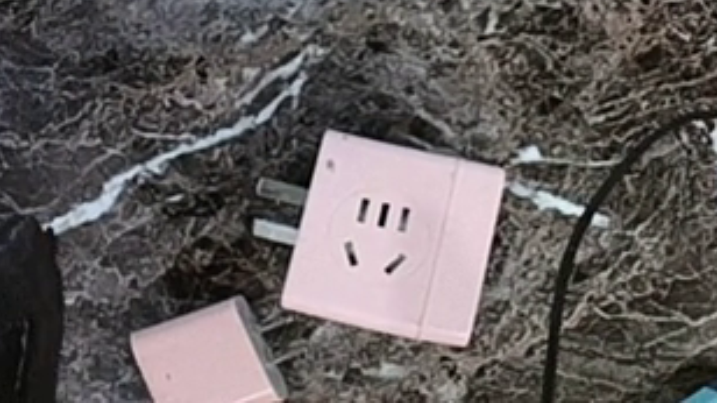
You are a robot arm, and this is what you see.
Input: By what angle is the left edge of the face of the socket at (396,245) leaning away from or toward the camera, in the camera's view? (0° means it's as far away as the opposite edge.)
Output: 0 degrees
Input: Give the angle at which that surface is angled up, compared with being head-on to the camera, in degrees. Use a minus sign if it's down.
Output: 0
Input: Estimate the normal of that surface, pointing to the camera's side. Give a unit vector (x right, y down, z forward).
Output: x=-0.04, y=-0.06, z=-1.00
